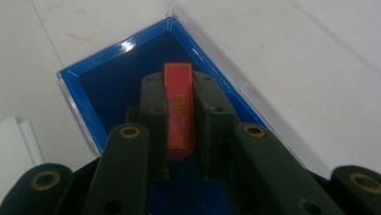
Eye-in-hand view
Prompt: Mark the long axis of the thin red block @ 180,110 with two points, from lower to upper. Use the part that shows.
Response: 183,160 and 177,62

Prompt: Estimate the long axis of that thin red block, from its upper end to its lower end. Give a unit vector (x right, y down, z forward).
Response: x=0.07, y=0.94, z=-0.33

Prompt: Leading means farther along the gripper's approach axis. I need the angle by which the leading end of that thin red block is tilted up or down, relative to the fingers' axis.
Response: 46 degrees up

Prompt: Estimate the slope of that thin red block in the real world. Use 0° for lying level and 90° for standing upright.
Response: 0 degrees

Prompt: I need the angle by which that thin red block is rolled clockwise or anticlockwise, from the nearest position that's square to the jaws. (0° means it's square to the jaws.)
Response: 1 degree anticlockwise

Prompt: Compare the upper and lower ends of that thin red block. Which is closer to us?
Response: lower

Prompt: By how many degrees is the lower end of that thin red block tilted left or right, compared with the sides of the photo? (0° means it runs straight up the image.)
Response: 4 degrees right

